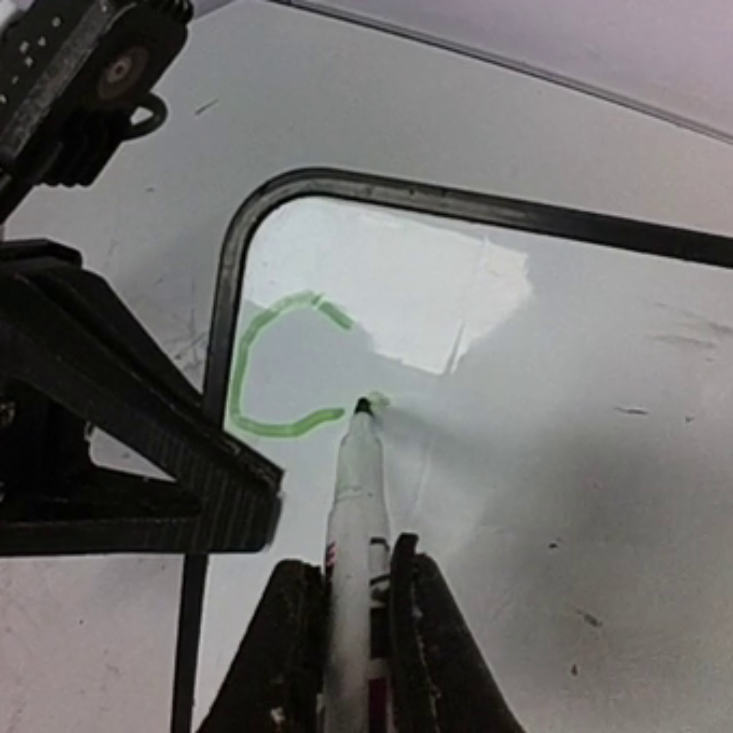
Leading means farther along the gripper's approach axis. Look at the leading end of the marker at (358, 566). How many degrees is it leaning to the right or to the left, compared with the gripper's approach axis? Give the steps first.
Ends: upper (361, 399); lower (355, 732)
Axis, lower to upper (right, down, forward): (0.00, -0.38, 0.93)
Fingers: (-0.02, -0.61, 0.79)
Result: Right by 1 degree.
